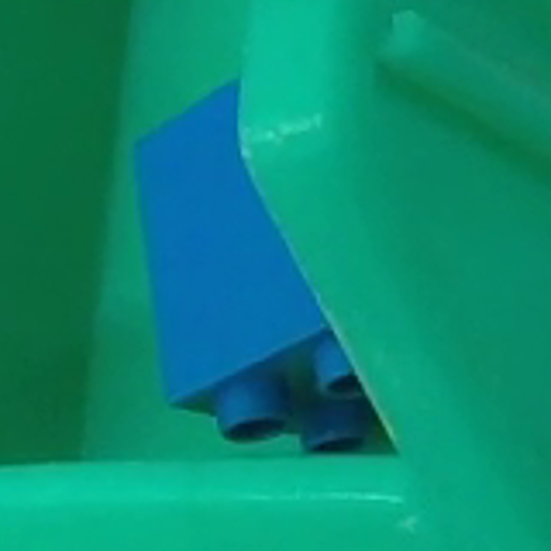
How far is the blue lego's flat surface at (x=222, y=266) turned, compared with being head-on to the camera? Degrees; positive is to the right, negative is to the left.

-47

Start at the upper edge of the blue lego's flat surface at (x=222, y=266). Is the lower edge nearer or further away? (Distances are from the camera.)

nearer

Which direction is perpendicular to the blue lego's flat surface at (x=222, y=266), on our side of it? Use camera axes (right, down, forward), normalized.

x=-0.68, y=-0.22, z=-0.70

